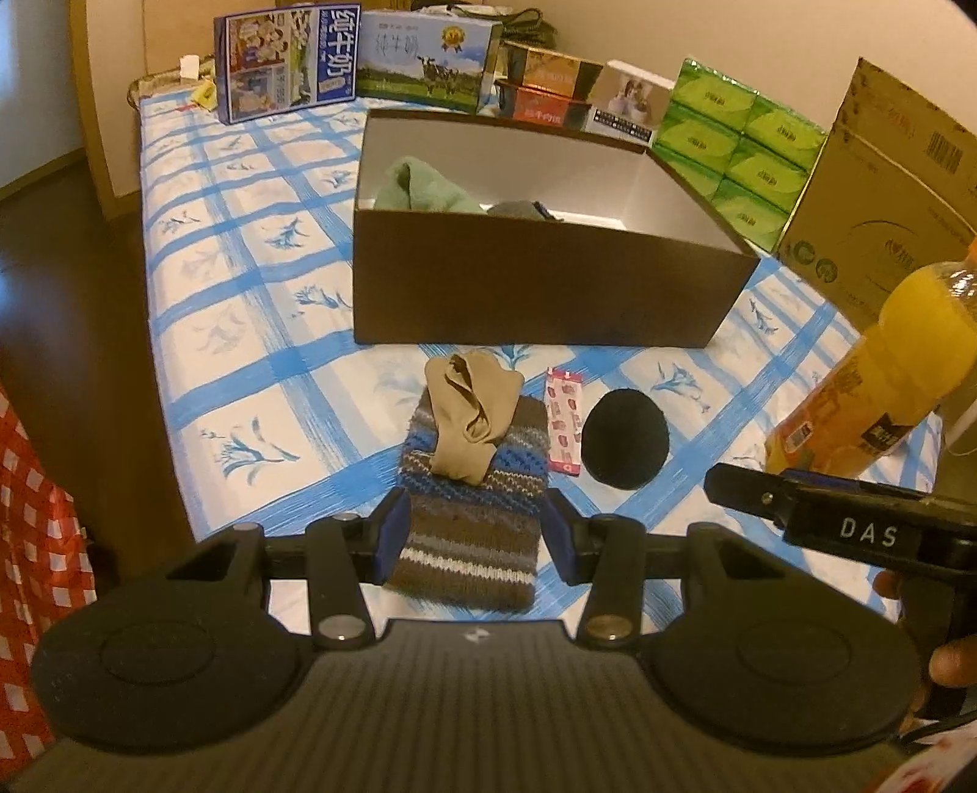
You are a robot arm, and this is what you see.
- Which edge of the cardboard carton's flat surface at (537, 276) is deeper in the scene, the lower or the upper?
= lower
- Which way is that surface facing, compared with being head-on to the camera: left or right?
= right
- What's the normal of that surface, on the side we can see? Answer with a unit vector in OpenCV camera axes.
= [0.17, 0.79, -0.59]
